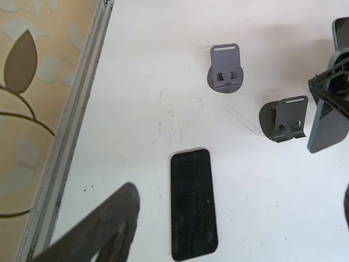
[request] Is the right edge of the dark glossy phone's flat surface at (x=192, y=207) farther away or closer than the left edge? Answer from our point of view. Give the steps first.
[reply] Normal (right, down, forward): (-0.22, -0.30, -0.93)
Result: closer
